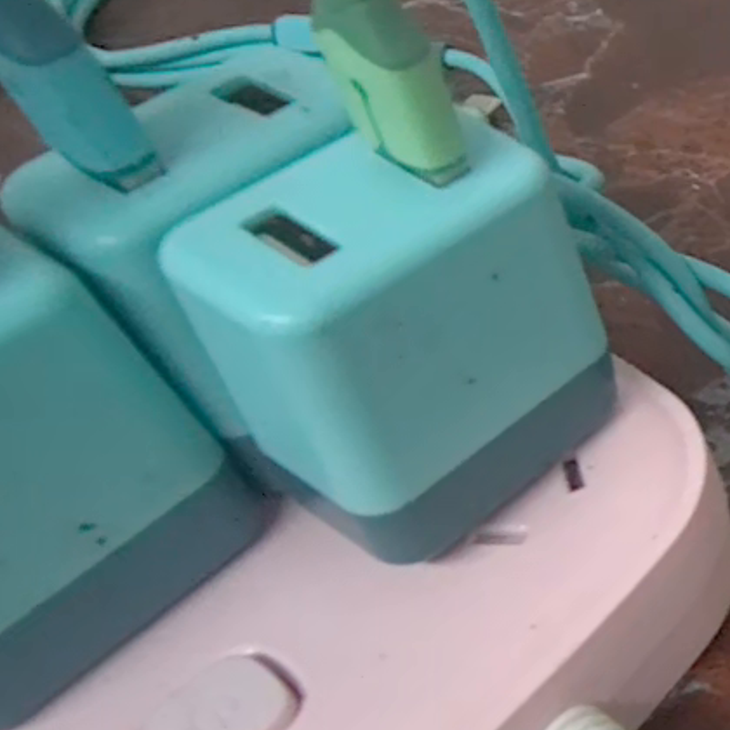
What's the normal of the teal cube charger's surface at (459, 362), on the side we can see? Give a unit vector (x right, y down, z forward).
[0.52, 0.40, -0.76]
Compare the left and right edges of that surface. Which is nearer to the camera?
The left edge.
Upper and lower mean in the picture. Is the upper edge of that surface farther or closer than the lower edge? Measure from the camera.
Closer.
